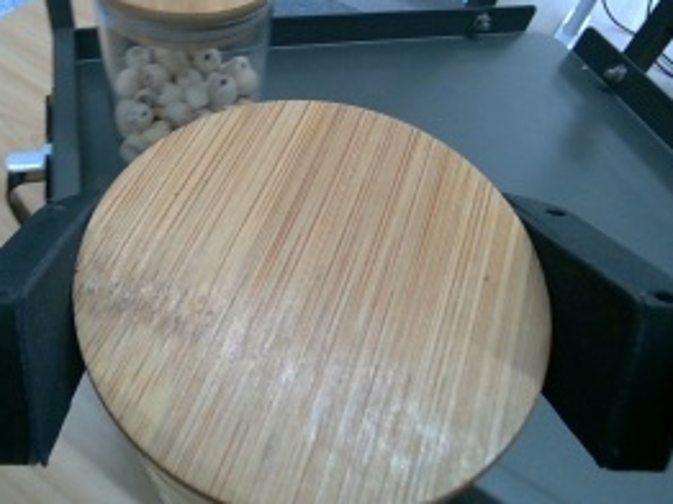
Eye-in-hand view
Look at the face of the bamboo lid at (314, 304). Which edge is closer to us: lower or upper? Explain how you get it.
Normal (right, down, forward): x=0.15, y=-0.51, z=-0.84
Result: The lower edge
